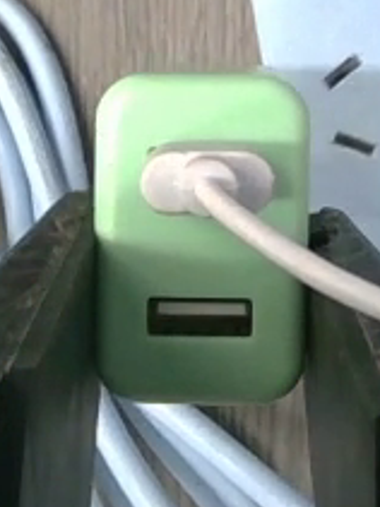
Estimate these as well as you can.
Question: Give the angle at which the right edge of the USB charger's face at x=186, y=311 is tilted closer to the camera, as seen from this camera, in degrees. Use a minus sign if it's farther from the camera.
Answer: 4

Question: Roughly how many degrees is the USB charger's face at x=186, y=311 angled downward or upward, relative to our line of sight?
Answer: down by 19°

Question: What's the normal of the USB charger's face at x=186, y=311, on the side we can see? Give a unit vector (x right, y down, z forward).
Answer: (-0.07, 0.28, -0.96)

